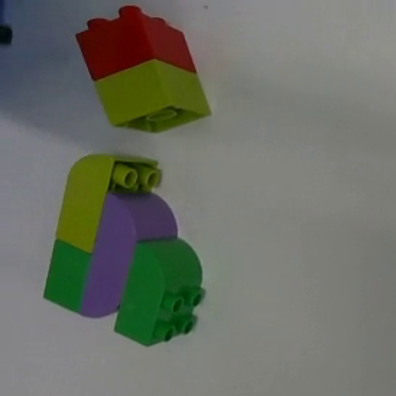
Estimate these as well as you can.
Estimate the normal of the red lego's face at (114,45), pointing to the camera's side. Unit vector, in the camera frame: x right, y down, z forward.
x=-0.52, y=-0.01, z=-0.85
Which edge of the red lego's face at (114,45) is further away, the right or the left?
The left edge
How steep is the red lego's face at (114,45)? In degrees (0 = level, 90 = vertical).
3°
